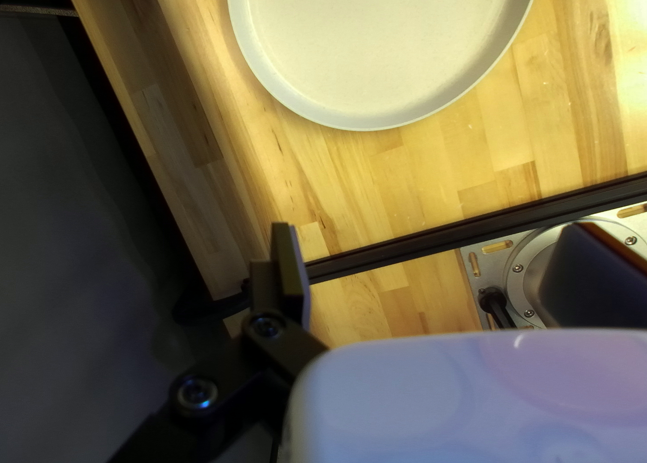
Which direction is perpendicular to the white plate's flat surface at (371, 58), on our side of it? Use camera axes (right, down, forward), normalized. (-0.02, 0.39, -0.92)
